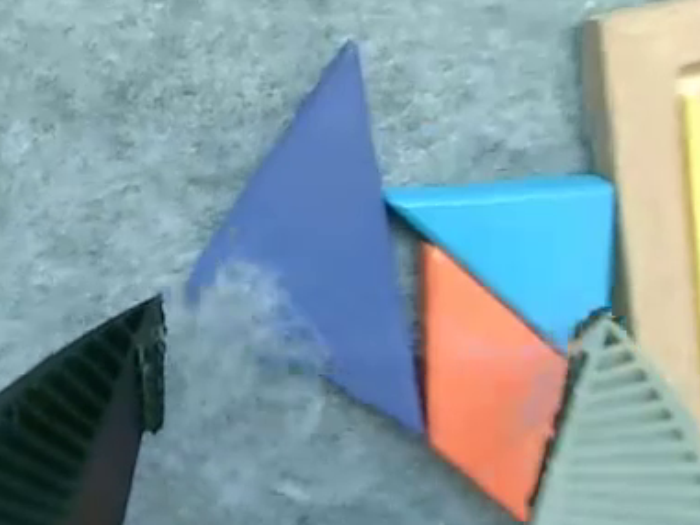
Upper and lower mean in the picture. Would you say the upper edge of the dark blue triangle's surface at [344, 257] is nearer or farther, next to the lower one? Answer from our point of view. nearer
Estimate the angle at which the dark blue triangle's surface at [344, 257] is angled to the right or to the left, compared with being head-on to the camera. 0 deg
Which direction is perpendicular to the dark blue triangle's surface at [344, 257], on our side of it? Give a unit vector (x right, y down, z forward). [0.01, 0.30, -0.96]
